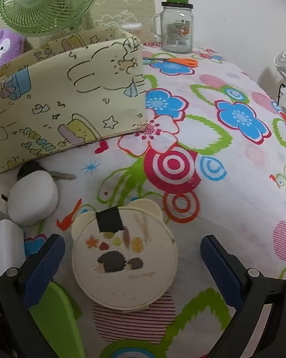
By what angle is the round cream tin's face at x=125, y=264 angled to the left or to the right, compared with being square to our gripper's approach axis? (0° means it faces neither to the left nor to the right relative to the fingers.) To the left by 5 degrees.
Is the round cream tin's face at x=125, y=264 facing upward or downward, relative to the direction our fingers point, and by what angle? Upward by 41 degrees.
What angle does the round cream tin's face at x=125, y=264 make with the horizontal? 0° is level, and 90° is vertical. 2 degrees.
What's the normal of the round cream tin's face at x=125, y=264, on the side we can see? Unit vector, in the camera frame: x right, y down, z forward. (-0.01, -0.49, -0.87)
